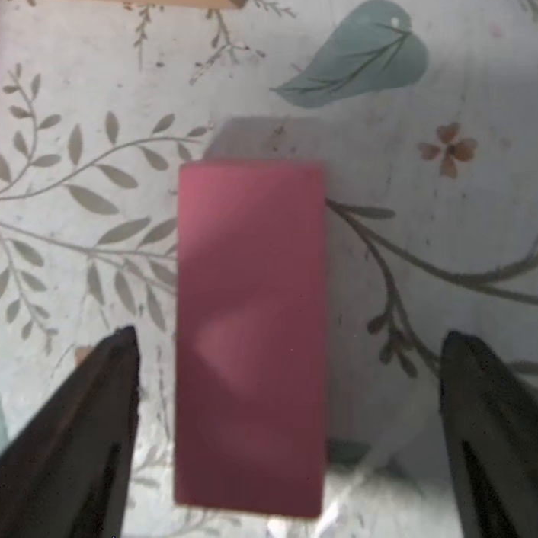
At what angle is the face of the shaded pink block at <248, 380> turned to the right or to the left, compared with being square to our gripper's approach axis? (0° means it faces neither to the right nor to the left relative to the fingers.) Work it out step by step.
Normal (right, down, forward): (-0.17, 0.26, -0.95)
Fingers: (0.05, -0.72, 0.69)
Result: 8° left.
